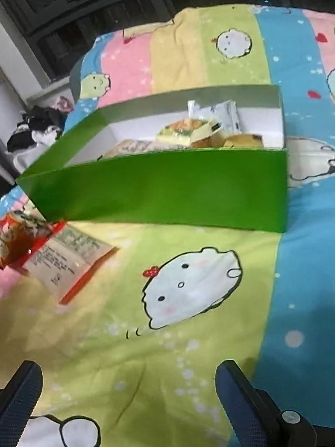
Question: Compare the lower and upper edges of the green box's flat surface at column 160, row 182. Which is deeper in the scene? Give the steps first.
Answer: Normal (right, down, forward): (-0.33, 0.70, -0.64)
Result: the lower edge

